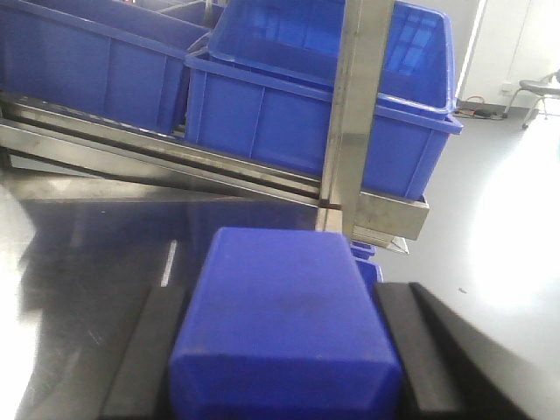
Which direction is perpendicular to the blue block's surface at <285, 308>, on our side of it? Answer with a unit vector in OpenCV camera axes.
x=0.01, y=-0.91, z=-0.42
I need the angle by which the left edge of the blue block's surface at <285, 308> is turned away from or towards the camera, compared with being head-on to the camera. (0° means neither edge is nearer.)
1 degree towards
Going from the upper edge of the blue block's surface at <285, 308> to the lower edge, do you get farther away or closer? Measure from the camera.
closer
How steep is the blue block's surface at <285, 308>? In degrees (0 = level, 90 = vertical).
5 degrees
